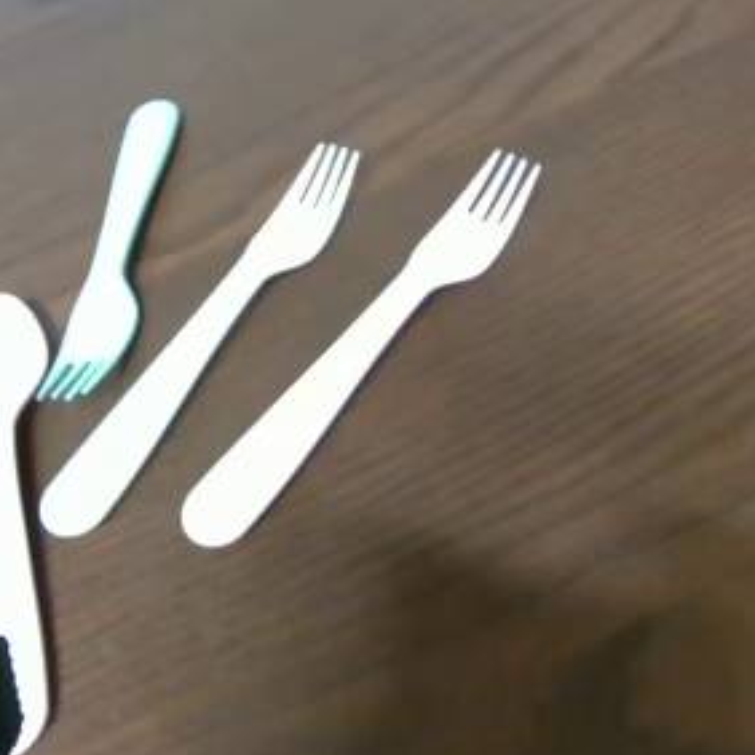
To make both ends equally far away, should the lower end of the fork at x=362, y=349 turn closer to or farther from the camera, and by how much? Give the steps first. Ends: lower x=188, y=536; upper x=535, y=163
Axis, upper to lower (right, down, forward): (-0.63, 0.70, -0.33)
Result: Turn it farther from the camera by 22°
